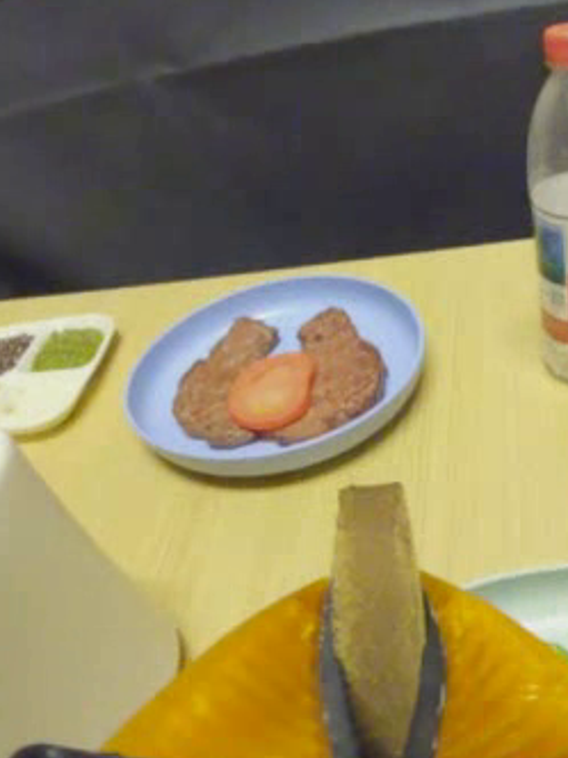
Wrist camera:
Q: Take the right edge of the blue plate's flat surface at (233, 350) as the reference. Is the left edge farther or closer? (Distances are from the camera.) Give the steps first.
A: Normal (right, down, forward): [-0.27, -0.74, -0.62]
Result: Farther.
